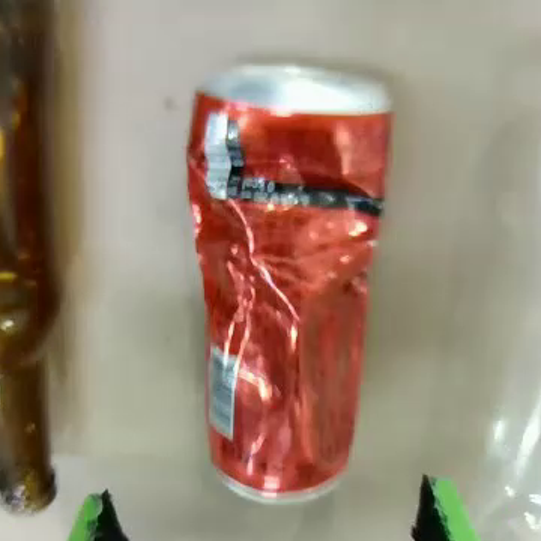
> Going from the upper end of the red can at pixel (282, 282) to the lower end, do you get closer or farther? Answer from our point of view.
farther
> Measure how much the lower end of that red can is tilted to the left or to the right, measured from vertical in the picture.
0°
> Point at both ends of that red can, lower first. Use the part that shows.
(280, 500) and (280, 65)
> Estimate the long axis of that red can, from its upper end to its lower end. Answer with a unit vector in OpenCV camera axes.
x=0.01, y=0.94, z=0.34
